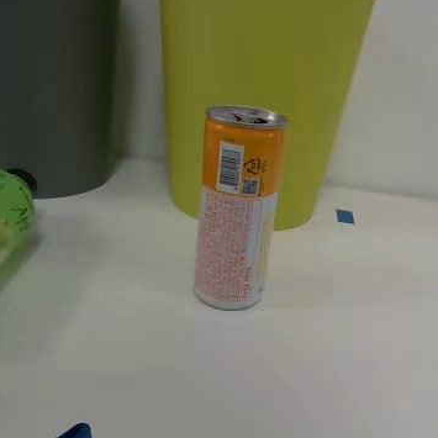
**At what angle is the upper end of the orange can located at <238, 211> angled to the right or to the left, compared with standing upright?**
2 degrees to the left

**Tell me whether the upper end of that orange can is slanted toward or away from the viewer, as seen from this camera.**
toward the viewer

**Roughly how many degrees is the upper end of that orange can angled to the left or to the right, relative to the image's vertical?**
5 degrees to the right

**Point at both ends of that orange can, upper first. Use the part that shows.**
<247, 106> and <230, 309>

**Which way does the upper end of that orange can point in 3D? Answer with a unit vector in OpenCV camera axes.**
(0.06, -0.91, -0.40)

